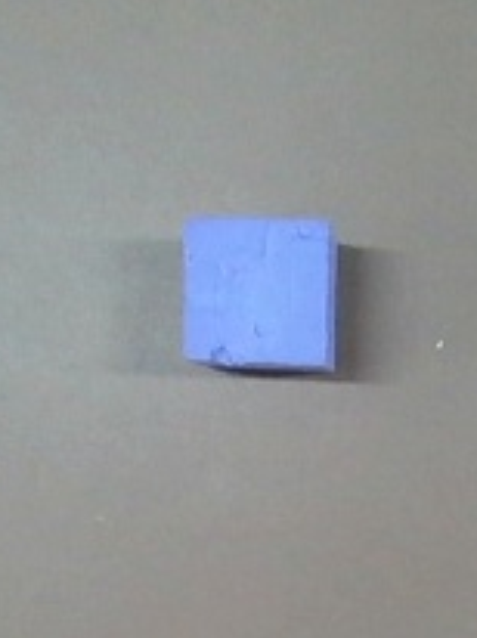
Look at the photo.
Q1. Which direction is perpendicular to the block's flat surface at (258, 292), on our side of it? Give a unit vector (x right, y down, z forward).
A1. (-0.12, -0.09, -0.99)

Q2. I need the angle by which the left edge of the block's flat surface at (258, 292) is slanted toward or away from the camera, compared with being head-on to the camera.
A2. 6° away.

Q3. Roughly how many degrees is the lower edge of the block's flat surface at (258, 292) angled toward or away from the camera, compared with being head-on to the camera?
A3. 7° toward.

